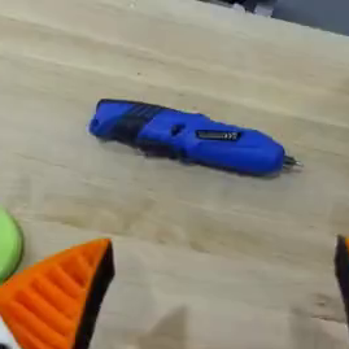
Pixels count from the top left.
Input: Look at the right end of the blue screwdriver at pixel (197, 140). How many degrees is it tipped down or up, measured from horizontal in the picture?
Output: Down by 14 degrees
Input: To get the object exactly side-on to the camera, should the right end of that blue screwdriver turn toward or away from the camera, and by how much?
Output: Turn it away from the camera by 3 degrees
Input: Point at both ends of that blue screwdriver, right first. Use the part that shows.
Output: (300, 166) and (92, 113)
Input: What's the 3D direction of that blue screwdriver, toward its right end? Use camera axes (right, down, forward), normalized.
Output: x=0.97, y=0.24, z=-0.08
